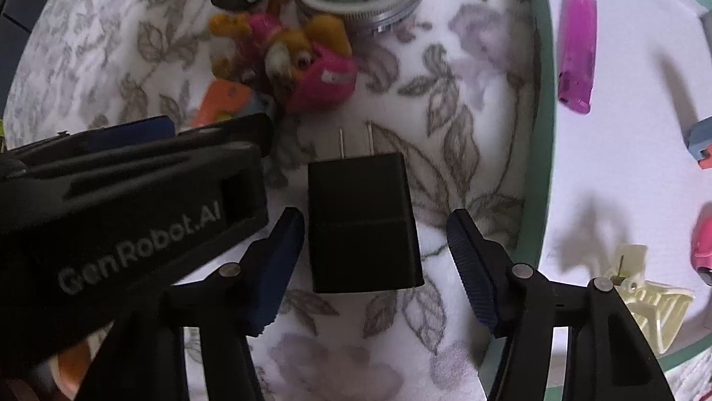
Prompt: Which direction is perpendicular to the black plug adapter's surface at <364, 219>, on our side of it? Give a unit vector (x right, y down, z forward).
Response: [-0.15, -0.16, -0.98]

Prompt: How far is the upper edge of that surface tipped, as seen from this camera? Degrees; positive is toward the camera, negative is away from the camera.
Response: -5

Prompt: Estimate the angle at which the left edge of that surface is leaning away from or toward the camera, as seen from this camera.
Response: away by 7°

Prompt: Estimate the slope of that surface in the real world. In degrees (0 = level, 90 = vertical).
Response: 9°

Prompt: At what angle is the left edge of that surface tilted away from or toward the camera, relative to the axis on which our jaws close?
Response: away by 6°

